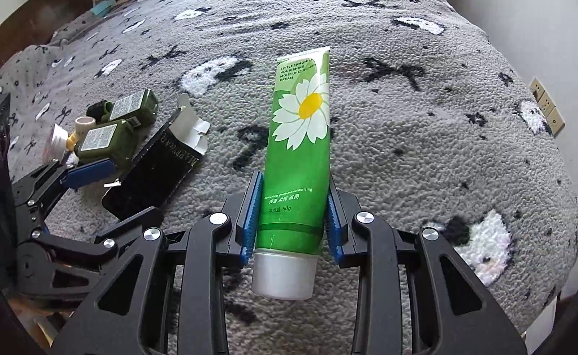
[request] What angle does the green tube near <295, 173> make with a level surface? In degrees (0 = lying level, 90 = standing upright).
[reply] 9 degrees
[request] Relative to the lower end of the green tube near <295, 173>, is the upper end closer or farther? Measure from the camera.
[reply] Farther
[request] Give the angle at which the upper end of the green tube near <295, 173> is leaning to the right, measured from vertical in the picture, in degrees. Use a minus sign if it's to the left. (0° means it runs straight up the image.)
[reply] 4
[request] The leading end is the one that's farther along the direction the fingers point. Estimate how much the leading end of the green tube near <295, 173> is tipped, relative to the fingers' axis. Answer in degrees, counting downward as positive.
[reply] -45
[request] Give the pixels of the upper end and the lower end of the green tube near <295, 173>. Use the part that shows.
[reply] <303, 45> and <285, 299>
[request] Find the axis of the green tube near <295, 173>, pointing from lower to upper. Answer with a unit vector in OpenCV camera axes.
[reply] x=0.08, y=-0.96, z=0.28
